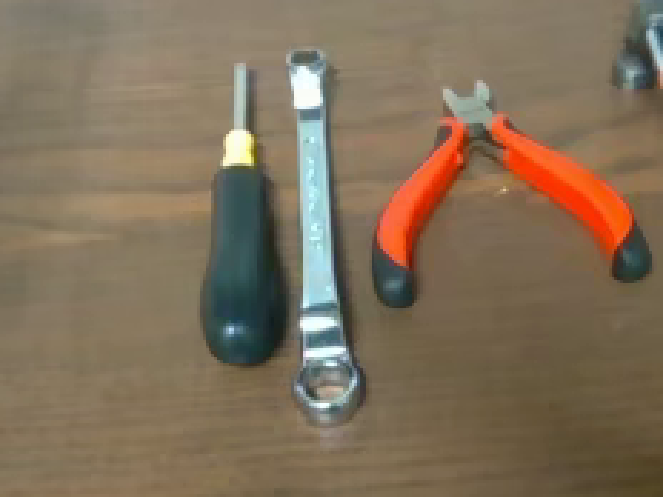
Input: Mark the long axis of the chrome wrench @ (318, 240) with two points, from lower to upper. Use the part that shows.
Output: (329, 424) and (306, 49)
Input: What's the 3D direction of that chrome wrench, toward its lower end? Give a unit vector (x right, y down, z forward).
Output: (0.05, 0.69, -0.72)
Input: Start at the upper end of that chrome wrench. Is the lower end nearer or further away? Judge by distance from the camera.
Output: nearer
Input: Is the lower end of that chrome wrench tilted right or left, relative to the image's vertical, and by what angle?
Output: 4 degrees right
